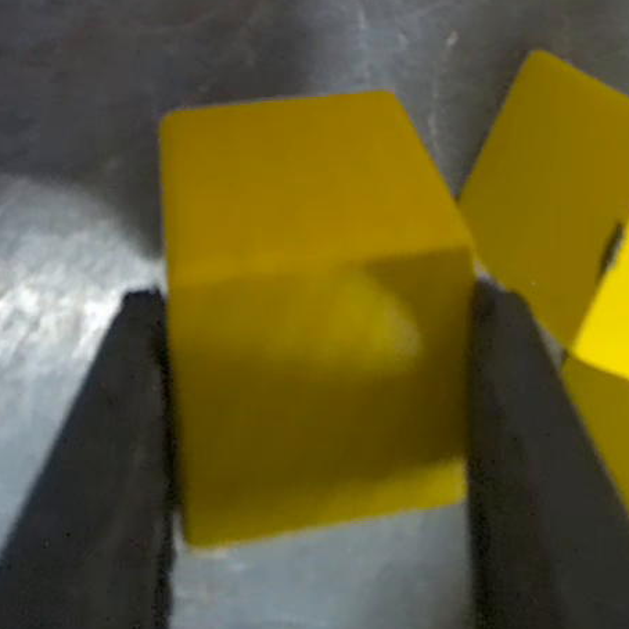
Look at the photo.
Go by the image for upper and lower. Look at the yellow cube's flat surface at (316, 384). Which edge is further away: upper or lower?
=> the lower edge
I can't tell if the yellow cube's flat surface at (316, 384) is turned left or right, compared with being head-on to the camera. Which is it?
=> right
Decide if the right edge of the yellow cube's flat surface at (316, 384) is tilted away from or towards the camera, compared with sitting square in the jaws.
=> away from the camera
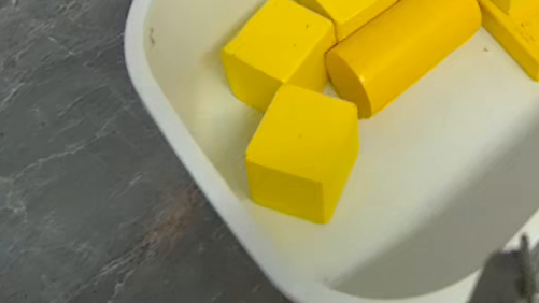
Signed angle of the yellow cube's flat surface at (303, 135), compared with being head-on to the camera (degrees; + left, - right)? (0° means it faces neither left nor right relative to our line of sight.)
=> 5
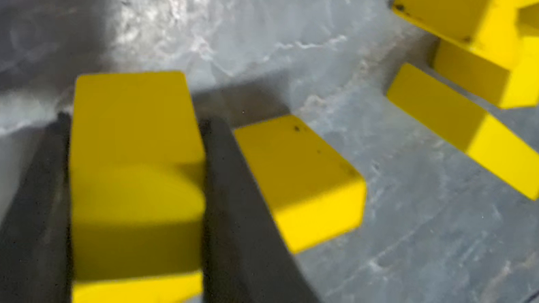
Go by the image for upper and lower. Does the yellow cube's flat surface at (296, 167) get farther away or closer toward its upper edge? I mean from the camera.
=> farther away
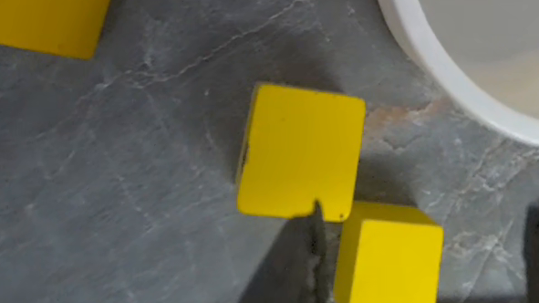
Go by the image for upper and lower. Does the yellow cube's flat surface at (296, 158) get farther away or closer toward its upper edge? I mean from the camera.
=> closer
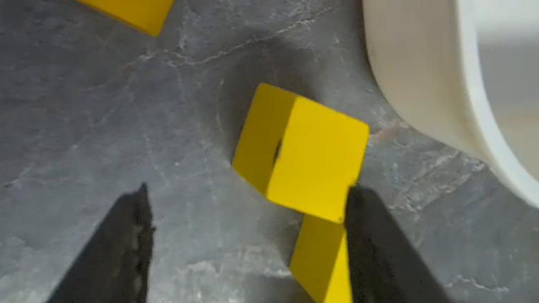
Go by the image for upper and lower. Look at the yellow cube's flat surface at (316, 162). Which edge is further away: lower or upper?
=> the lower edge
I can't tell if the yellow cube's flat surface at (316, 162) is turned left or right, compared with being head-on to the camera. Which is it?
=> right
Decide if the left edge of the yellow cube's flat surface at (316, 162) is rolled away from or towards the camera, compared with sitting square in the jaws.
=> towards the camera
